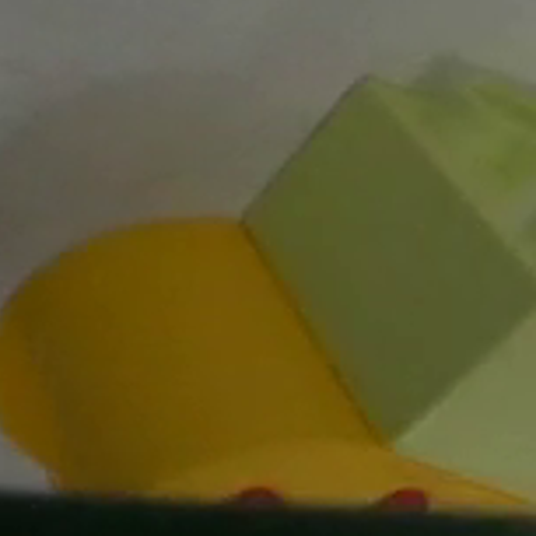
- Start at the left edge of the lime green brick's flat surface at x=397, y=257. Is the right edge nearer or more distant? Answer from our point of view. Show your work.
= Normal (right, down, forward): (-0.67, -0.32, -0.67)
Result: Nearer
